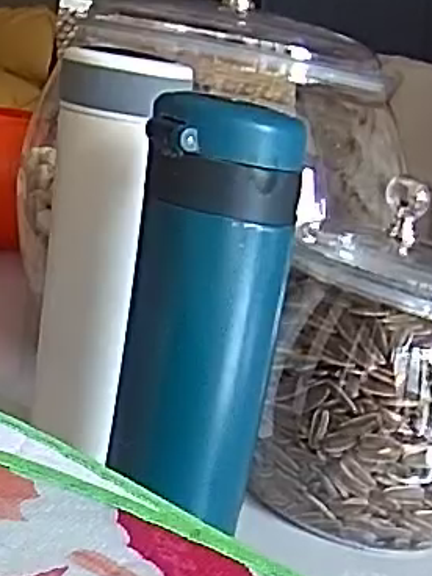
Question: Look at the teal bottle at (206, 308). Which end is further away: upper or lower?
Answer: Lower.

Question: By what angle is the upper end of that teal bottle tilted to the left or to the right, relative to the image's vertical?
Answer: Right by 10 degrees.

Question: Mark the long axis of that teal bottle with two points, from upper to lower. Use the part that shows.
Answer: (237, 100) and (165, 515)

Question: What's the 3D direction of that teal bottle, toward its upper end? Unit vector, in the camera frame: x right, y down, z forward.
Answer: x=0.19, y=-0.94, z=-0.28

